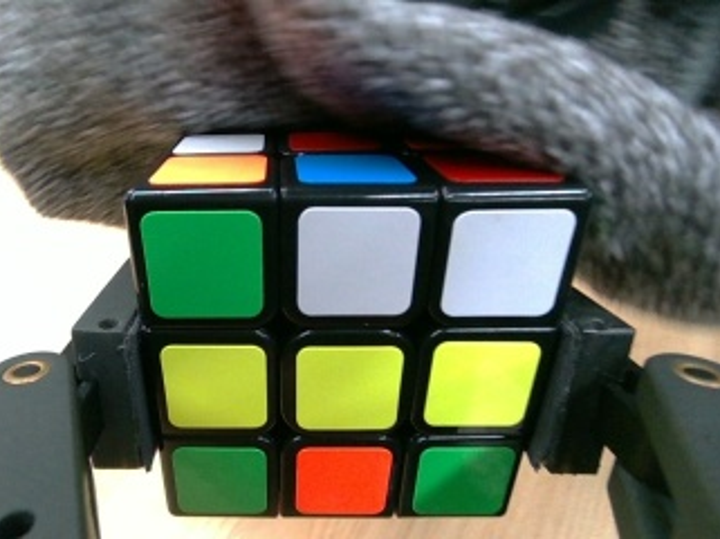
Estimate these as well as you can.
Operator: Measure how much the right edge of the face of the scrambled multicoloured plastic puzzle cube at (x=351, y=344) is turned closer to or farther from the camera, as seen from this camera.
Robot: 8° farther
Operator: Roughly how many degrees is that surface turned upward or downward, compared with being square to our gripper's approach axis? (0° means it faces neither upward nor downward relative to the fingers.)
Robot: 7° down
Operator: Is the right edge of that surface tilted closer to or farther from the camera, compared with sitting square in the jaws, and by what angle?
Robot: 1° closer
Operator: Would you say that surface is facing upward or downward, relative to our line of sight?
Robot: down
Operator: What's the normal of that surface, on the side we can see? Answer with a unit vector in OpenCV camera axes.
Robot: [0.13, 0.41, -0.90]
